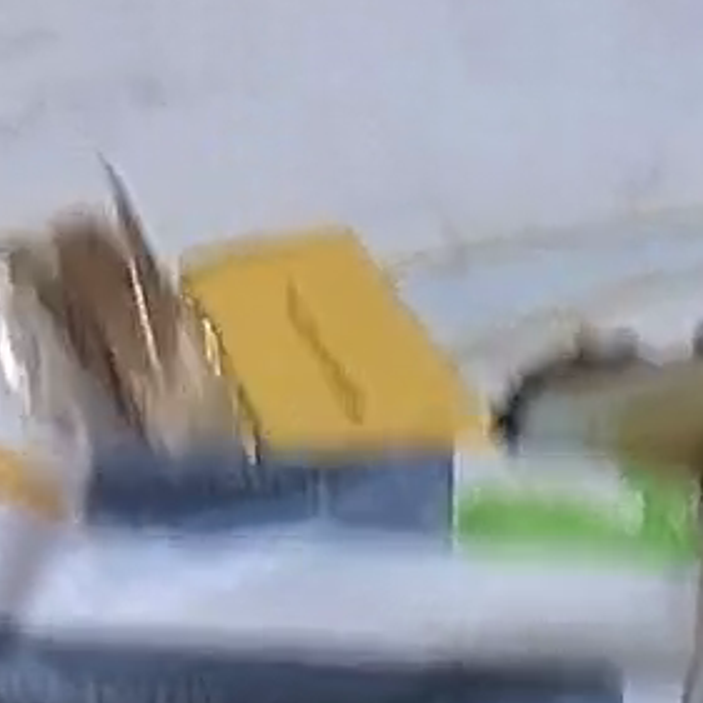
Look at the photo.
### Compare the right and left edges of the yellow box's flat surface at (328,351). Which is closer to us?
Right

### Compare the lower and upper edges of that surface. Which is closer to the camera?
Lower

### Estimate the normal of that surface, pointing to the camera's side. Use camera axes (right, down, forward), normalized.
x=-0.12, y=-0.80, z=-0.59

